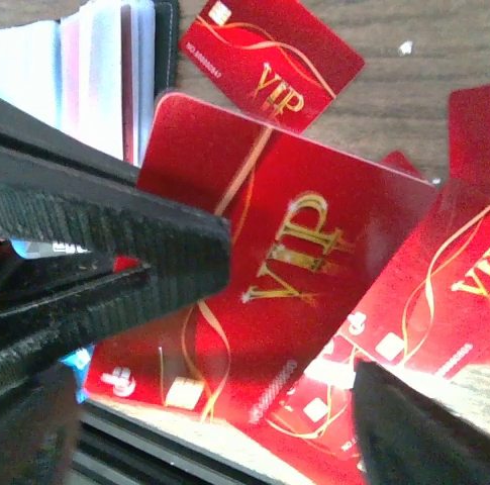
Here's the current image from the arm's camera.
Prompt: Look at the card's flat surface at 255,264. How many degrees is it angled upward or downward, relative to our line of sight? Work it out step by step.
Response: Normal (right, down, forward): (0.08, 0.56, -0.83)
Result: 37° down

